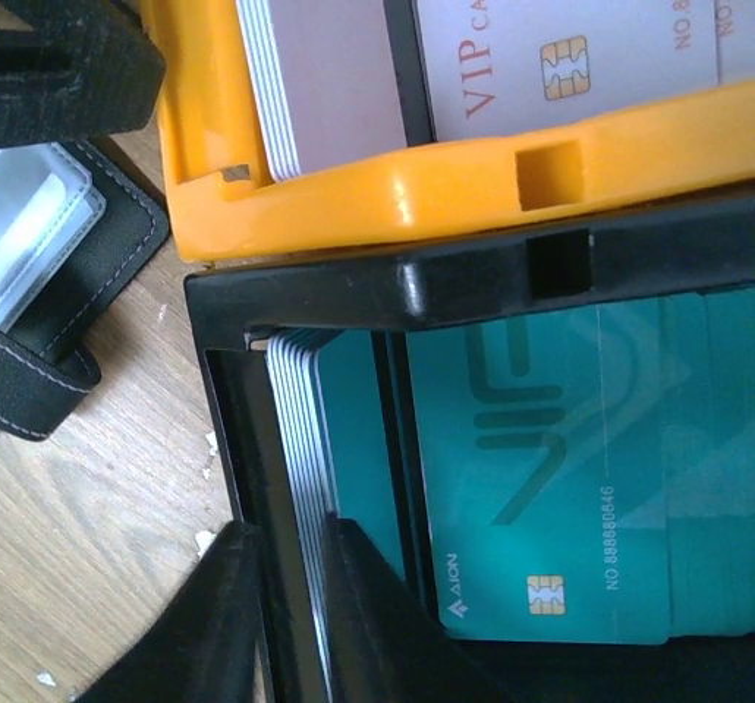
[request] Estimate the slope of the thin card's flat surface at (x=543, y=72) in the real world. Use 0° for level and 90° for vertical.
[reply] 11°
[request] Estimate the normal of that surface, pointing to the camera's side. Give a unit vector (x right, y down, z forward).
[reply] [-0.13, 0.23, -0.96]
